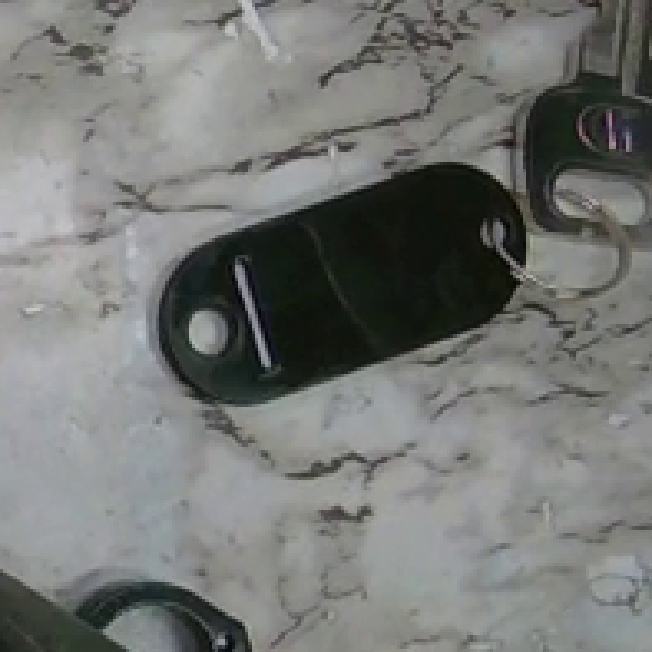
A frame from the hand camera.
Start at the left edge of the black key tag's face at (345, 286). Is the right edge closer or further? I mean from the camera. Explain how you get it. Normal (right, down, forward): [0.49, -0.03, -0.87]
Result: Further.
